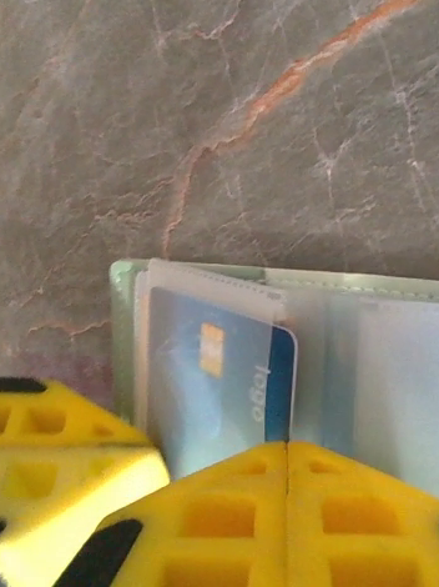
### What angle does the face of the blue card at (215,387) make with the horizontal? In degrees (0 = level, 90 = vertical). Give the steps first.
Normal (right, down, forward): x=-0.75, y=0.03, z=-0.66
Up: x=-0.73, y=-0.01, z=-0.69
Result: 3°

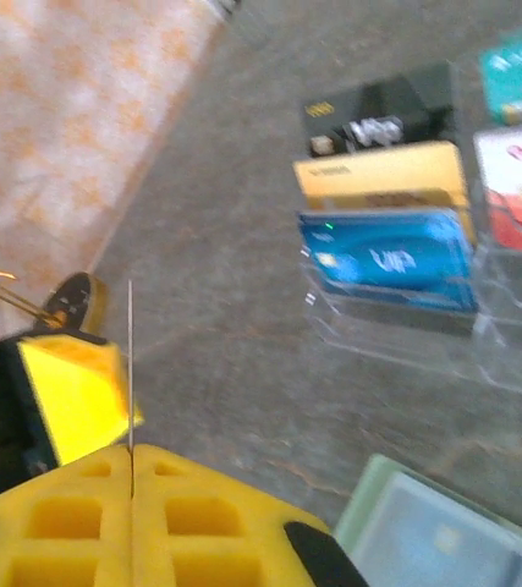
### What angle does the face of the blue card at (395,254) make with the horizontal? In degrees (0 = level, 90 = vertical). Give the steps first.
Normal (right, down, forward): x=-0.62, y=0.59, z=-0.52
Up: x=-0.59, y=-0.46, z=-0.66
Result: 64°

